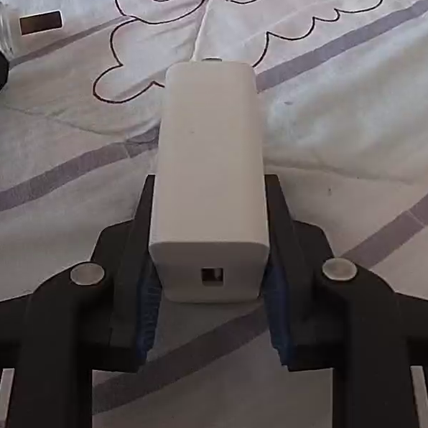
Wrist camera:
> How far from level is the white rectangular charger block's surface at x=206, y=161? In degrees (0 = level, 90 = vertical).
1°
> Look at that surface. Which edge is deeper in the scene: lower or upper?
upper
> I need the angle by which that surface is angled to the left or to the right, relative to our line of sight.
5° left
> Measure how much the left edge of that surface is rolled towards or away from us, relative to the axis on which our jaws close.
4° away
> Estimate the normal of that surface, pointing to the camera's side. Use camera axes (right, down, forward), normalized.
[-0.06, -0.44, -0.90]
